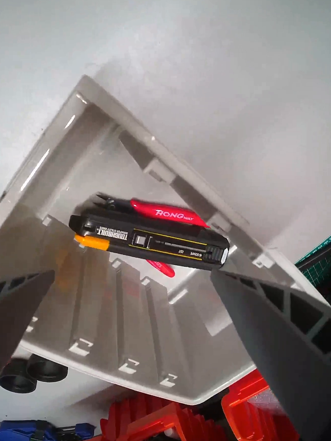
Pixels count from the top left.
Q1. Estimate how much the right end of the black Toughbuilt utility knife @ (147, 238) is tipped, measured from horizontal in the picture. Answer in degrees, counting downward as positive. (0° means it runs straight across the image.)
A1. 12

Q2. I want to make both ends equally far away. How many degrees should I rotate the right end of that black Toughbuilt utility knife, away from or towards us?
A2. Turn it towards us by 18 degrees.

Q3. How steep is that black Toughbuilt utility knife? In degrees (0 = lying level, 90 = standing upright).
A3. 1 degree.

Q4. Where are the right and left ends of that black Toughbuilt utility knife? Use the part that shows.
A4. (228, 255) and (69, 220)

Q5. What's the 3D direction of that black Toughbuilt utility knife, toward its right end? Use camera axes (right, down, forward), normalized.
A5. x=0.92, y=0.22, z=0.33

